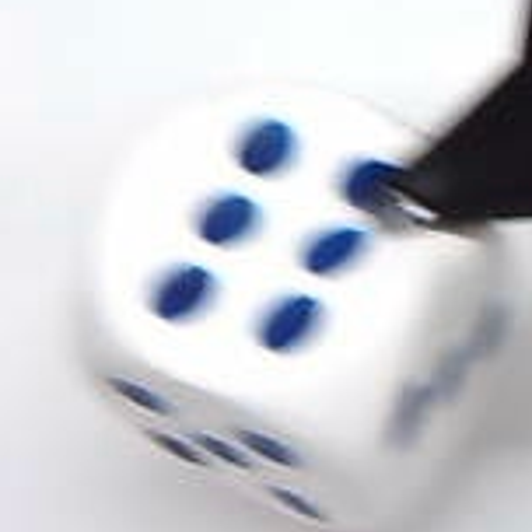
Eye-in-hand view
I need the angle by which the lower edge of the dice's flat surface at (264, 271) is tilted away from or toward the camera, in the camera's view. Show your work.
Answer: Normal (right, down, forward): [-0.06, -0.47, -0.88]
Result: Toward the camera by 28 degrees.
